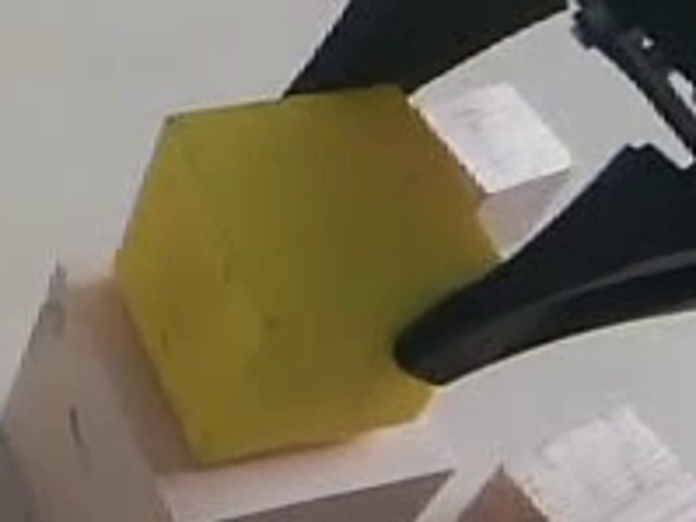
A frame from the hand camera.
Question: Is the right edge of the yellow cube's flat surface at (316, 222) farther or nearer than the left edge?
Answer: Farther.

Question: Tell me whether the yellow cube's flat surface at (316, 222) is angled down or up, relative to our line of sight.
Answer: Up.

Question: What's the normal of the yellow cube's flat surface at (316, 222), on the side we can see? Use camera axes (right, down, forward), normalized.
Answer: [0.34, -0.60, -0.73]

